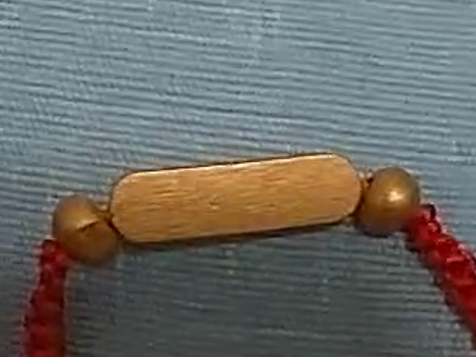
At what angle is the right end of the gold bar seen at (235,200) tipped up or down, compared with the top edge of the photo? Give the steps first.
Ends: right (361,182); left (108,214)
Result: Up by 7 deg
